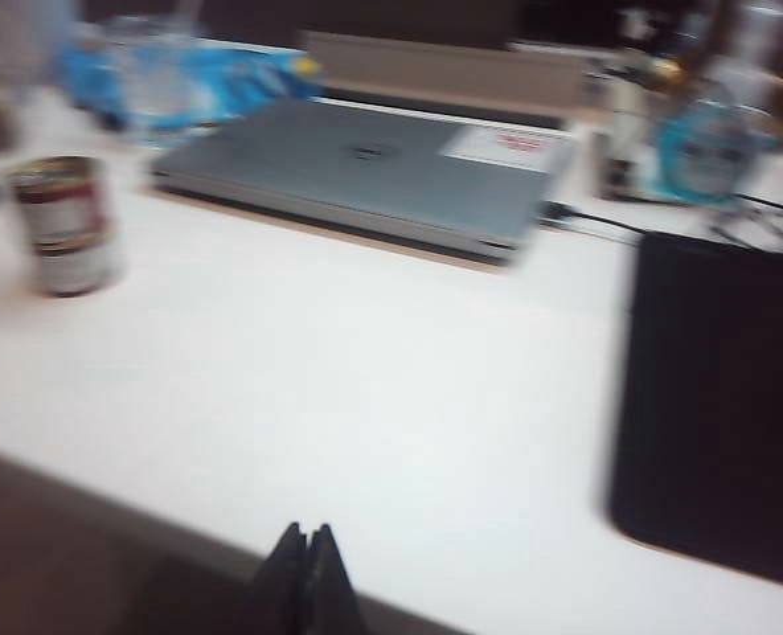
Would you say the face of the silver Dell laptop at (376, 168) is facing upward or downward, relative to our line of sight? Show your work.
Normal (right, down, forward): (0.04, -0.81, -0.59)
Result: up

